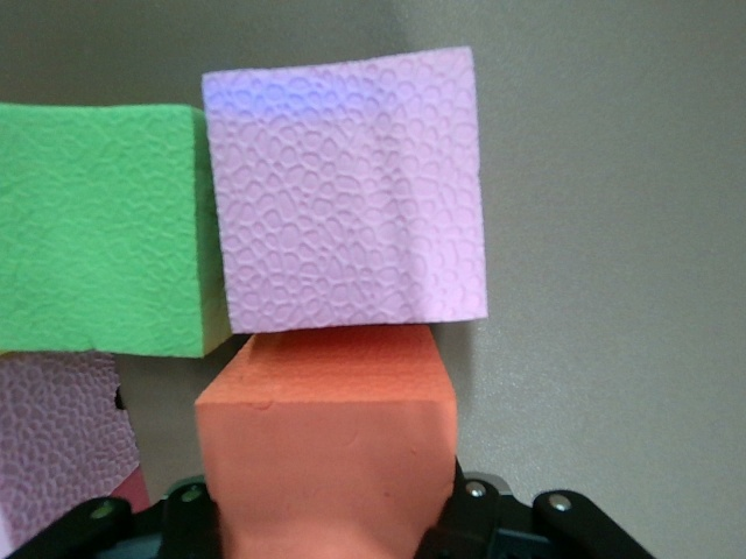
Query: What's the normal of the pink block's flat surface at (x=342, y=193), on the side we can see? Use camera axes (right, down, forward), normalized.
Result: (-0.03, 0.10, -0.99)
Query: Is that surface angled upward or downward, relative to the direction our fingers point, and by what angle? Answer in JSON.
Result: {"direction": "up", "degrees": 1}
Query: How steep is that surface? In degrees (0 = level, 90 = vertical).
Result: 1°.
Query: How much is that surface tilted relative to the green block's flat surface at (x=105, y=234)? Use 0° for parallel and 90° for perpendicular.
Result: 2°.
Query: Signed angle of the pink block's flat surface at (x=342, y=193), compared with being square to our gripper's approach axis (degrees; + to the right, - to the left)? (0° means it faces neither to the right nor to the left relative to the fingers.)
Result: -2
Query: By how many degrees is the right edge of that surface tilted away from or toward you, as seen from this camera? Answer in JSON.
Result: {"direction": "toward", "degrees": 5}
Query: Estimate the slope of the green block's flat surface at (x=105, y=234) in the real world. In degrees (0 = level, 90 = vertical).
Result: 1°.
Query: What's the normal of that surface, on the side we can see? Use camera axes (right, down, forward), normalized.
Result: (-0.06, 0.10, -0.99)
